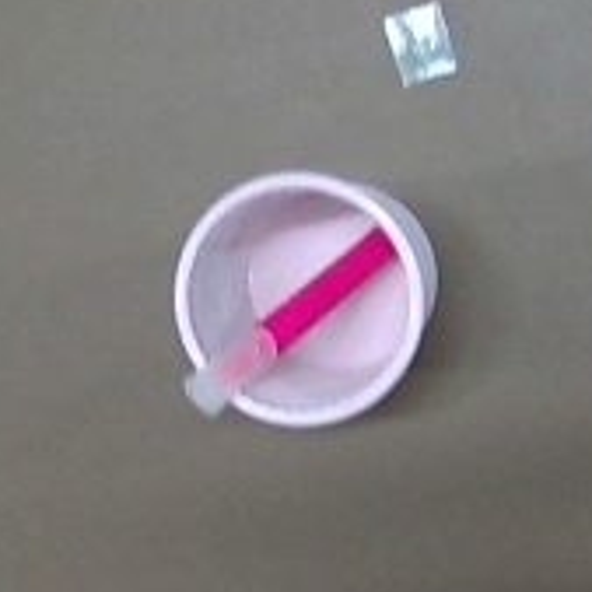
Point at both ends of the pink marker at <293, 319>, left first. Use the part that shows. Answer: <194, 402> and <391, 238>
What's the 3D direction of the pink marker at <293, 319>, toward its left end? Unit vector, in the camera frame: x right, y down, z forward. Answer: (-0.64, 0.52, -0.57)
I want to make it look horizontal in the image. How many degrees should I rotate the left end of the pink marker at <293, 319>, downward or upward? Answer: turn it up by 40°
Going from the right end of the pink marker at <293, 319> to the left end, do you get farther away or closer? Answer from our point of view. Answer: closer
